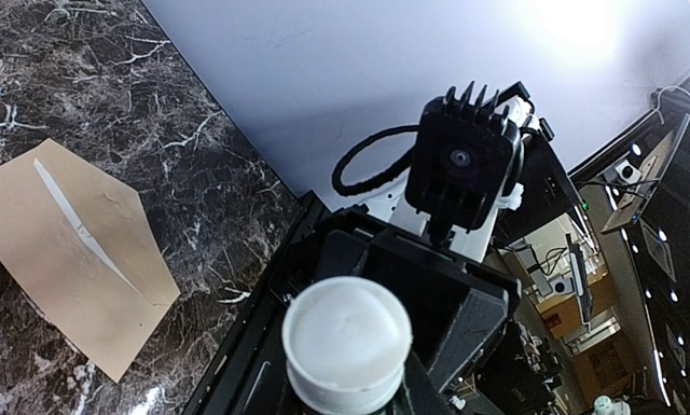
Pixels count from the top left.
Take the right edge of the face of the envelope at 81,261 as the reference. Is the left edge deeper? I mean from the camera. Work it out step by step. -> Normal (right, down, forward): x=0.76, y=-0.49, z=-0.44
Result: No
